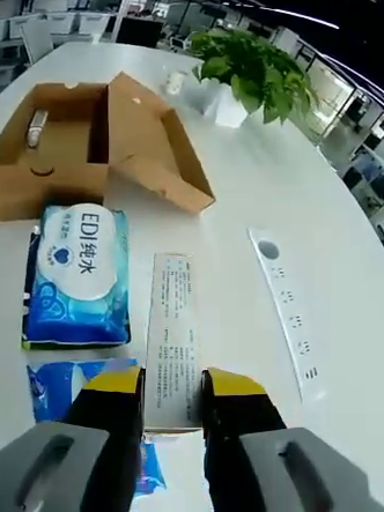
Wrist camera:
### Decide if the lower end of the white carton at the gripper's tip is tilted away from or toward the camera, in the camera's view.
toward the camera

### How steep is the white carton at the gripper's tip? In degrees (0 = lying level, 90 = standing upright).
14°

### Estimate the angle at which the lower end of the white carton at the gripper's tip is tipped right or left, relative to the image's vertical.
0°

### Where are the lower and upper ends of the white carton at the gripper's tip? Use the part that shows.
172,433 and 174,253

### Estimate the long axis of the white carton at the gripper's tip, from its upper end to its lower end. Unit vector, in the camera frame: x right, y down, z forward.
(0.05, 0.66, -0.75)

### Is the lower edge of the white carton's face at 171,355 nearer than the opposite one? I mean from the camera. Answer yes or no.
yes

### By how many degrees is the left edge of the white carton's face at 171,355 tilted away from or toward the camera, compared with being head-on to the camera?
toward the camera by 6°

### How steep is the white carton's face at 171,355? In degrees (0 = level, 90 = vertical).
18°

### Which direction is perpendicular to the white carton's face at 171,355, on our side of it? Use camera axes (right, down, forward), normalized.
(0.15, -0.74, -0.65)

